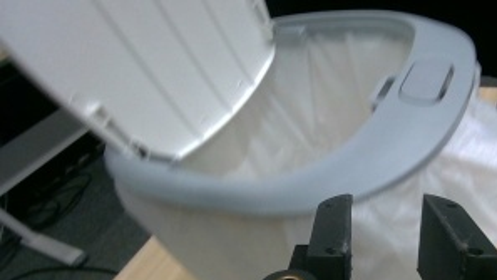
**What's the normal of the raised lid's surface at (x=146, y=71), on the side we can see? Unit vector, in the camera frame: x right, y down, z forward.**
(0.68, -0.05, -0.73)

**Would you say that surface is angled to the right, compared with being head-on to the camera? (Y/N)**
Y

